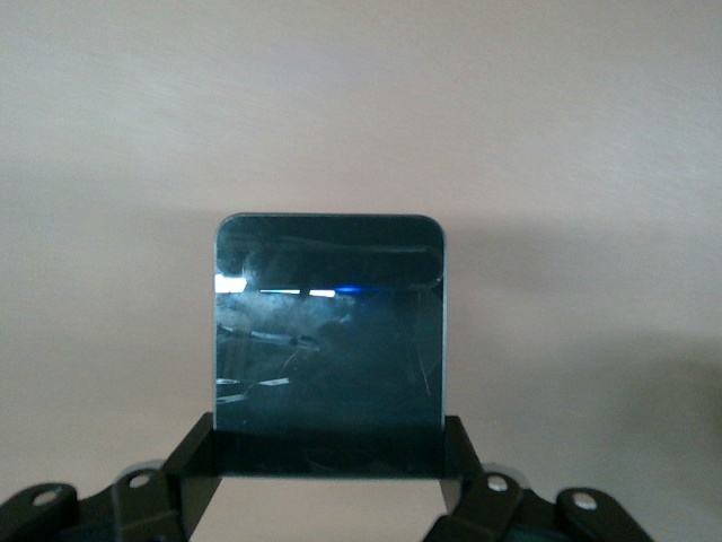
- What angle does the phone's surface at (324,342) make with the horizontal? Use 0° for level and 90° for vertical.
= 11°.
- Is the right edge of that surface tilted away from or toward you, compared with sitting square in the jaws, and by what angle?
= 0°.
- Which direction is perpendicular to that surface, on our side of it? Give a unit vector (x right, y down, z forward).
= (0.00, 0.00, -1.00)
